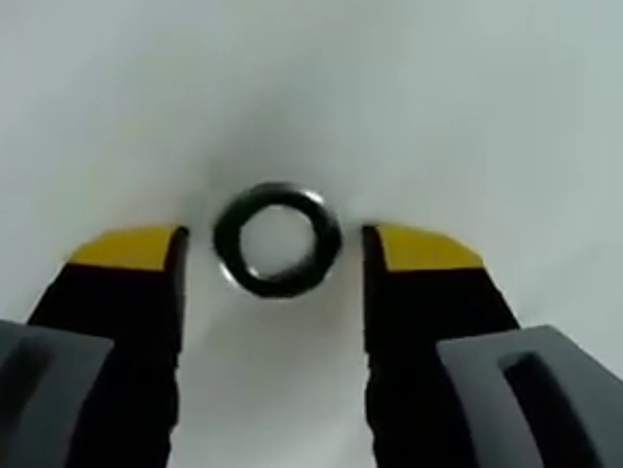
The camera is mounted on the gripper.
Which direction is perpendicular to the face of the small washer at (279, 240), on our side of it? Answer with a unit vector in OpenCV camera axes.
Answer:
[0.09, 0.19, -0.98]
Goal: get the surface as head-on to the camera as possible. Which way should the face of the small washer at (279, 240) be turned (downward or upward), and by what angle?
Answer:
Turn it 12° up
